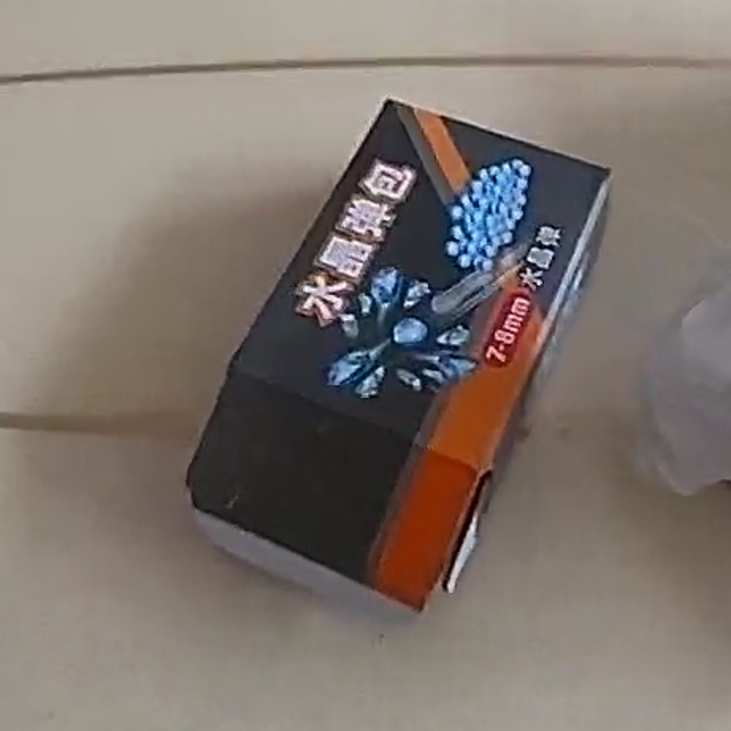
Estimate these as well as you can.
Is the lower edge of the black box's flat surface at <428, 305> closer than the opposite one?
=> yes
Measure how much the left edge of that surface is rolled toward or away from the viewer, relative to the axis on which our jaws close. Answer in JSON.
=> {"direction": "away", "degrees": 6}
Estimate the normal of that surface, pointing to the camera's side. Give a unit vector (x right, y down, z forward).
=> (-0.07, -0.45, -0.89)
